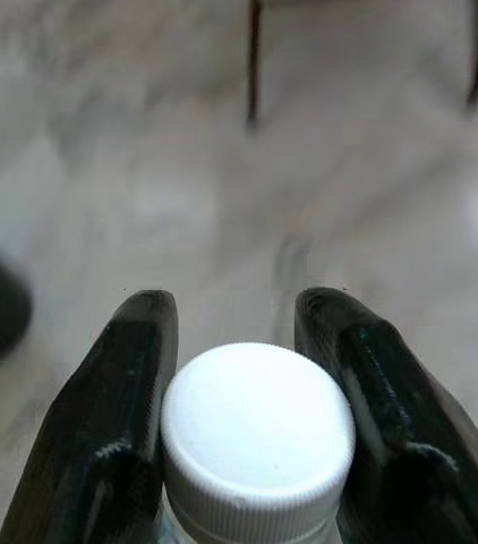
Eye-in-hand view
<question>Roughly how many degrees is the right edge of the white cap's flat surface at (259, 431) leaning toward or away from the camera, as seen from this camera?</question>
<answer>away by 2°</answer>
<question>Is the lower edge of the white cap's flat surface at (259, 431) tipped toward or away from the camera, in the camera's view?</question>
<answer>toward</answer>
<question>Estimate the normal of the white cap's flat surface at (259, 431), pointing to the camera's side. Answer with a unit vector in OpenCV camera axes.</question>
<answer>x=0.00, y=-0.75, z=-0.66</answer>
